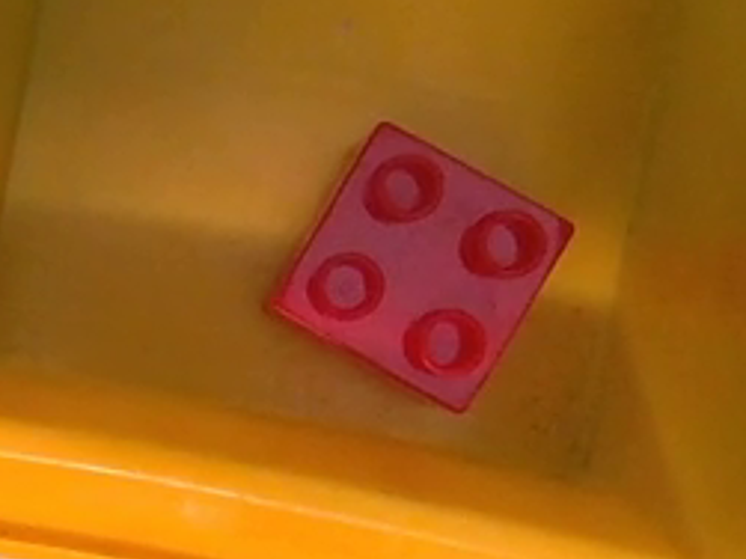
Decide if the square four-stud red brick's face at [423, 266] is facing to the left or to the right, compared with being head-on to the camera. right
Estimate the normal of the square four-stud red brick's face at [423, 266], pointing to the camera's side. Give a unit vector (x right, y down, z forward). x=0.13, y=-0.12, z=-0.98
